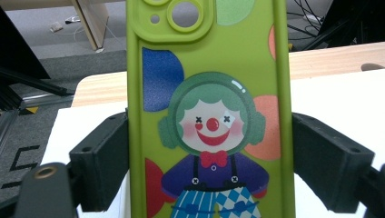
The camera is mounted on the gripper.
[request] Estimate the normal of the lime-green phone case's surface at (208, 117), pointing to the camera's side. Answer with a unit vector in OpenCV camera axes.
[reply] x=0.01, y=-0.03, z=-1.00
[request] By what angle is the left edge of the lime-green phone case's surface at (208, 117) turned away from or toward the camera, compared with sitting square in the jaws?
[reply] toward by 1°
